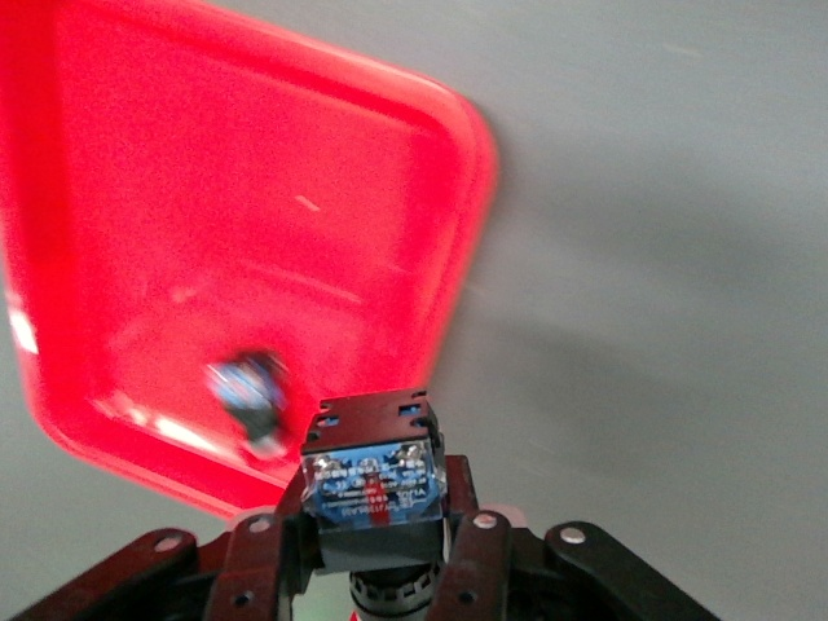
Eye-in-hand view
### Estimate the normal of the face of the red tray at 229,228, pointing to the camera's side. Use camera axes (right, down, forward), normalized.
x=-0.24, y=0.43, z=-0.87

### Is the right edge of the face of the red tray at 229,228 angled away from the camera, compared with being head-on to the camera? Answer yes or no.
No.

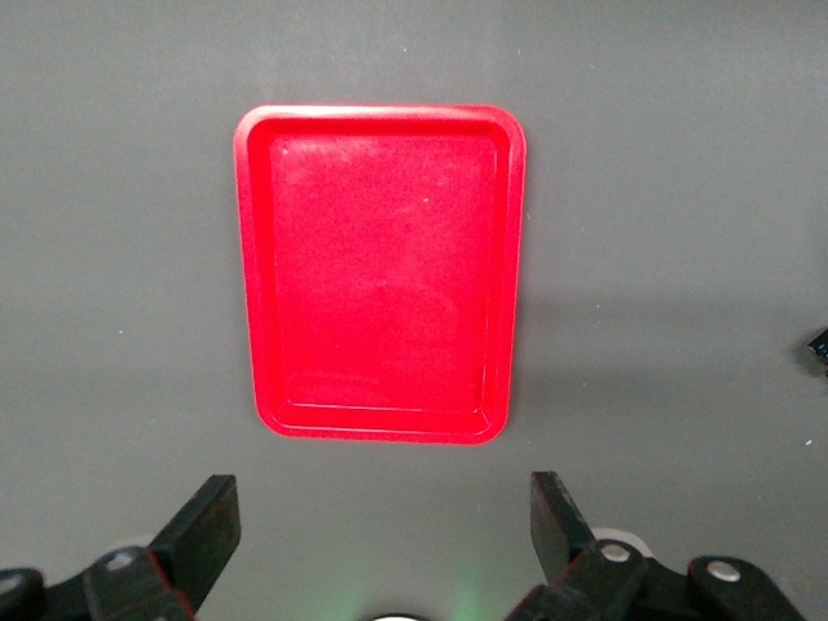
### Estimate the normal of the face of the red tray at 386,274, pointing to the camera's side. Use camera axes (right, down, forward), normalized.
x=-0.08, y=0.26, z=-0.96

